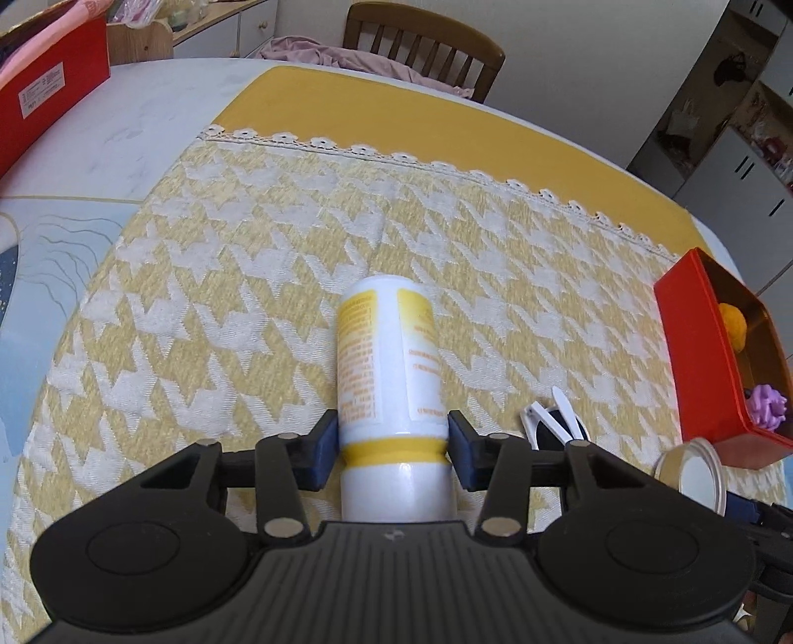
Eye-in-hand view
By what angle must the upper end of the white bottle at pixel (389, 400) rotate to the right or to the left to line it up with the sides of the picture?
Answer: Turn it right by 4 degrees.
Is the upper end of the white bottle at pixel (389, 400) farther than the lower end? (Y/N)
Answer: Y
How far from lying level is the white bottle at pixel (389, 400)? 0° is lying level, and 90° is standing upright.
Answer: 3 degrees.
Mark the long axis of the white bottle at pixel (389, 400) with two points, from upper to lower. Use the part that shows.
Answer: (380, 274) and (398, 524)
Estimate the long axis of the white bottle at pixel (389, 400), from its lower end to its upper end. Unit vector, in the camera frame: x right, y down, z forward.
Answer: x=-0.08, y=-0.82, z=0.56
